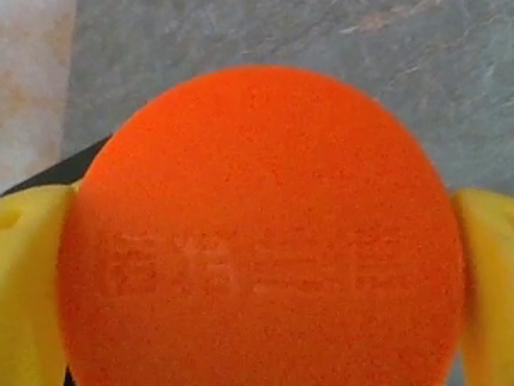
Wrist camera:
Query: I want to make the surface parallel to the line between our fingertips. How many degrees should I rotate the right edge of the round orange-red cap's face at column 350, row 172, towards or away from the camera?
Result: Turn it away from the camera by 5°.
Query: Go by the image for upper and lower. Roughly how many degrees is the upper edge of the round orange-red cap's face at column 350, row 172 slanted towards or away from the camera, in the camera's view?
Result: Away by 3°.
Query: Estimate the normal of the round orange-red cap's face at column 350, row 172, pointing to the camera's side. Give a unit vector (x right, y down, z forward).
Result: [-0.10, -0.03, -0.99]
